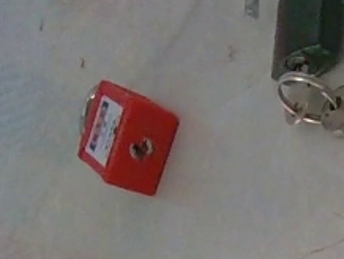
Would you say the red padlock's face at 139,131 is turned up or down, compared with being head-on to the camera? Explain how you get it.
Normal (right, down, forward): x=0.29, y=0.17, z=-0.94
Result: Down.
